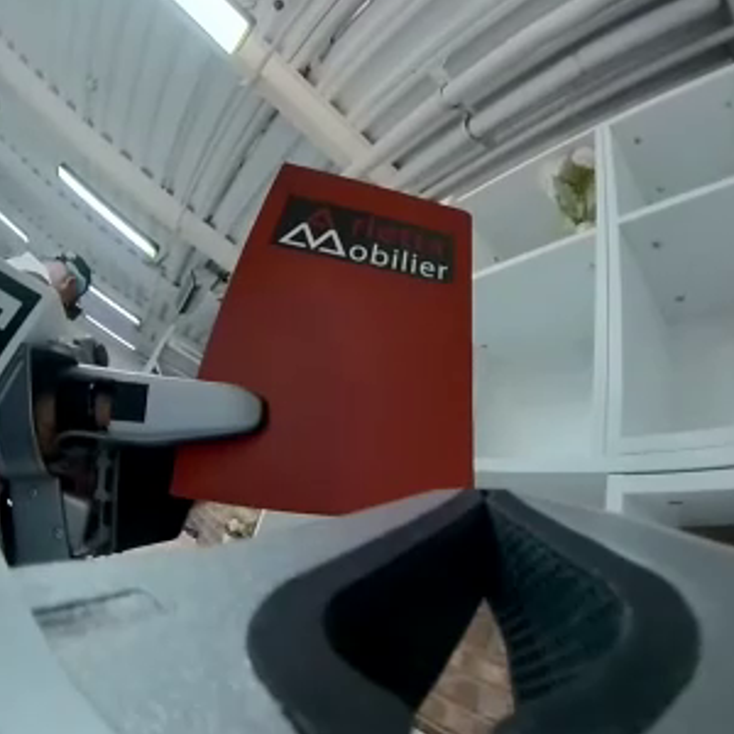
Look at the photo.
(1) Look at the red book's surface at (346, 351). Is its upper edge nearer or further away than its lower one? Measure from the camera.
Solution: further away
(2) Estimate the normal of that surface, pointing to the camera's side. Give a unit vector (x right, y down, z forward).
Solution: (0.13, -0.30, -0.94)
